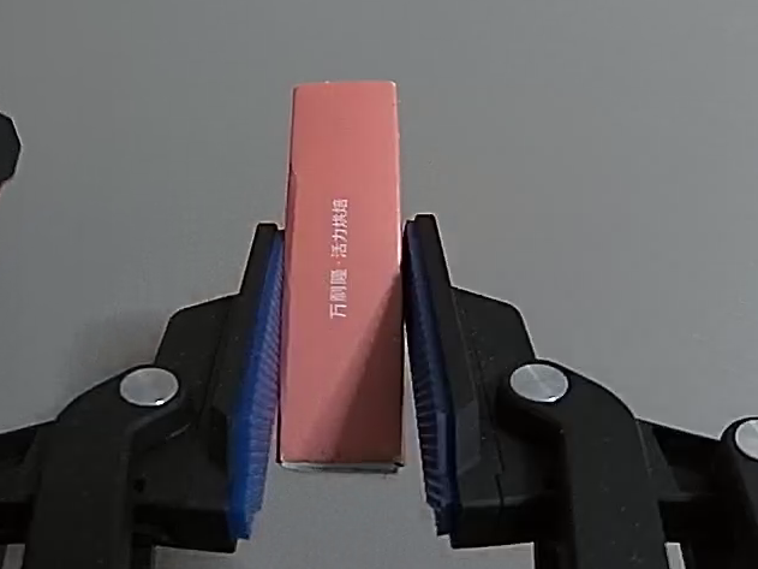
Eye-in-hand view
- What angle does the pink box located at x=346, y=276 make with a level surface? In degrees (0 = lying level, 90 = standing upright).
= 7°.
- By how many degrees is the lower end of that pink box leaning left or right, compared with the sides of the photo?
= Left by 1°.
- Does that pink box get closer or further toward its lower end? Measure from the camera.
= Closer.
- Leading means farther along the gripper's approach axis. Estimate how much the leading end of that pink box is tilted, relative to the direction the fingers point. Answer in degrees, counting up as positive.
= 41
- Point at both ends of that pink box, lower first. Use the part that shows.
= x=344, y=469 and x=347, y=81
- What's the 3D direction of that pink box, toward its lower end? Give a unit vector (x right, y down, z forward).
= x=0.01, y=0.96, z=-0.28
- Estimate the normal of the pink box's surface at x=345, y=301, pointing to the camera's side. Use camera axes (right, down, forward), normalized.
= x=0.02, y=-0.28, z=-0.96
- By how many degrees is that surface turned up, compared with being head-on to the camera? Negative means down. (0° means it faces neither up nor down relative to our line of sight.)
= 15
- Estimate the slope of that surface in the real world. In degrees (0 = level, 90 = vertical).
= 14°.
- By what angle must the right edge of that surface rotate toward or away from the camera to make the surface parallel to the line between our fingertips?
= Turn it away from the camera by 2°.
